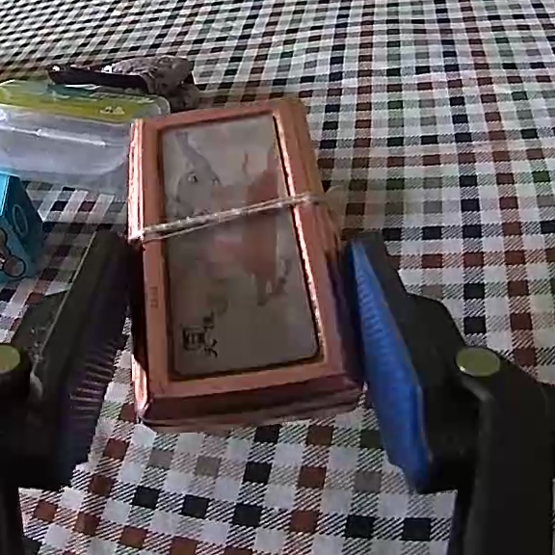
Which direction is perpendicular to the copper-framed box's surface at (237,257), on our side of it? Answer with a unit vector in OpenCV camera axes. x=-0.08, y=-0.41, z=-0.91
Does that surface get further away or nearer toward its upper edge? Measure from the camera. further away
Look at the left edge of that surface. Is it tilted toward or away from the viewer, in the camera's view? away from the viewer
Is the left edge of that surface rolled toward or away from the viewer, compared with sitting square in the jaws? away from the viewer
